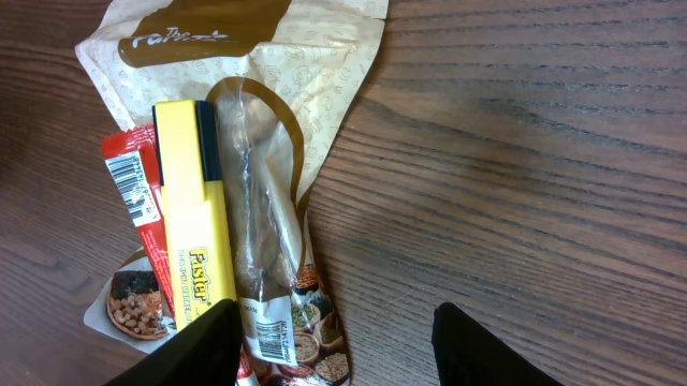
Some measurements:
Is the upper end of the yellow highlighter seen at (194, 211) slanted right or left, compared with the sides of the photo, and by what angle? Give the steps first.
Ends: upper (179, 100); lower (209, 322)
Result: 8 degrees left
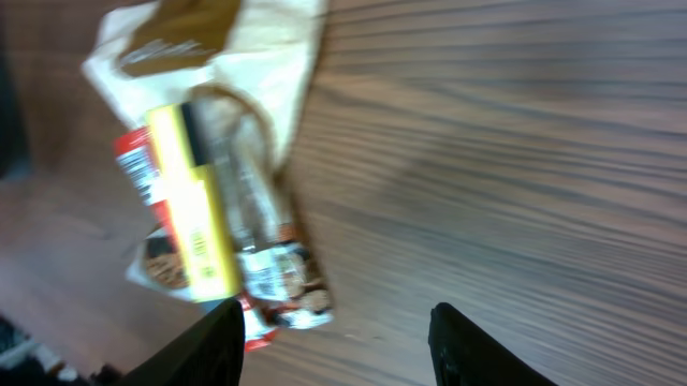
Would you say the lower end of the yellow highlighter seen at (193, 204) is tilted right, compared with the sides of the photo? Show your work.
Ends: lower (219, 300); upper (167, 105)
Result: yes
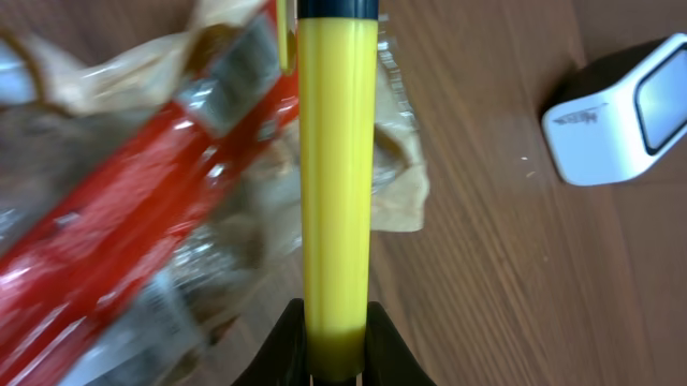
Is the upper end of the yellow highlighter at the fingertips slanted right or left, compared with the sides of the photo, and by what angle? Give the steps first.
Ends: upper (335, 0); lower (338, 382)
Result: 0 degrees
